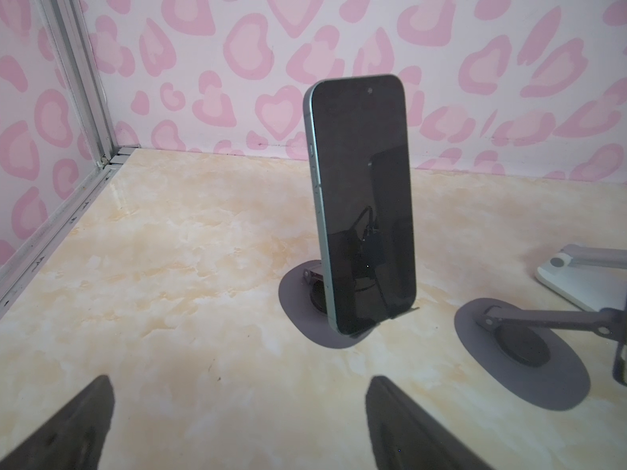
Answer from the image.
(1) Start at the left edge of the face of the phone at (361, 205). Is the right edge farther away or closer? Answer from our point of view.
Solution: Farther away.
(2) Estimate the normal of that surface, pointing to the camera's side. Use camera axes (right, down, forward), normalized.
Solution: [0.55, 0.12, -0.83]
